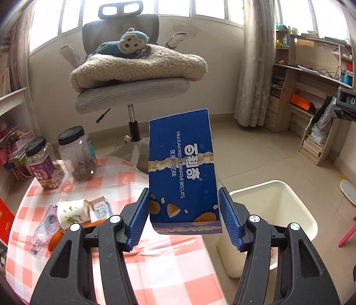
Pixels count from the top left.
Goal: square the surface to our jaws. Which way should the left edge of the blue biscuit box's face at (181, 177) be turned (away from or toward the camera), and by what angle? turn it 16 degrees toward the camera
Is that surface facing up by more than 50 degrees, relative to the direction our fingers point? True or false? false
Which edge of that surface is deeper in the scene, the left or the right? left
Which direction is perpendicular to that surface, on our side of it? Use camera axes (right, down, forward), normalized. [-0.31, -0.27, -0.91]
